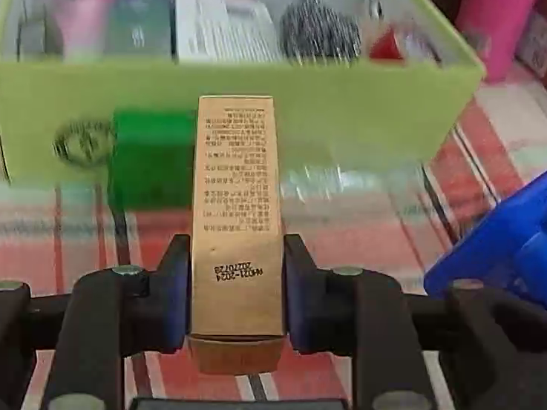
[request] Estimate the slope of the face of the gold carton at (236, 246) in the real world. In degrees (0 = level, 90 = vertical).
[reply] 15°
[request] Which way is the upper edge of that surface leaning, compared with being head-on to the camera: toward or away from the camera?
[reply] away
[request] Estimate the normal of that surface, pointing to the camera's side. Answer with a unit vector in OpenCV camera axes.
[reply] (0.01, -0.56, -0.83)
